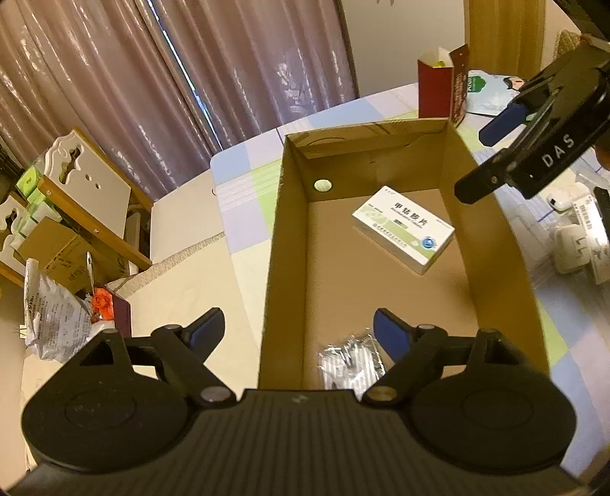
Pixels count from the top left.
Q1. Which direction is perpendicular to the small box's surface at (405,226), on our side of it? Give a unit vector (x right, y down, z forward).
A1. x=-0.24, y=-0.54, z=-0.81

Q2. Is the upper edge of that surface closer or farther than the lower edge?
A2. farther

